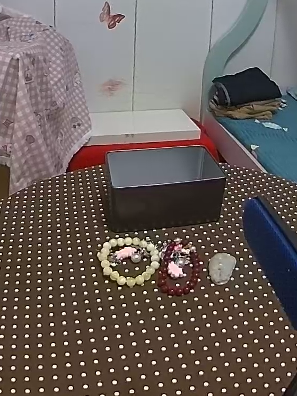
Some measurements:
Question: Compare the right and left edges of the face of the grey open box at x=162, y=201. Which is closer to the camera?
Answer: Left.

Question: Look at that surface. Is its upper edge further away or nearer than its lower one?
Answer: Nearer.

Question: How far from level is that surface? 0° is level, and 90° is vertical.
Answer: 89 deg.

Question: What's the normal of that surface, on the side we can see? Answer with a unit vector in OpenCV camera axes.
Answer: (0.18, 0.56, -0.80)

